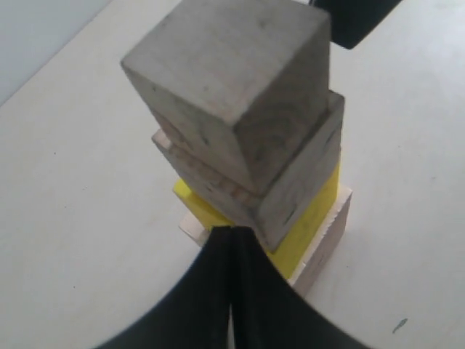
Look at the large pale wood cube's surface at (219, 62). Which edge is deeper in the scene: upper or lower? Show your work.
Normal (right, down, forward): (-0.18, -0.43, -0.88)
Result: Upper
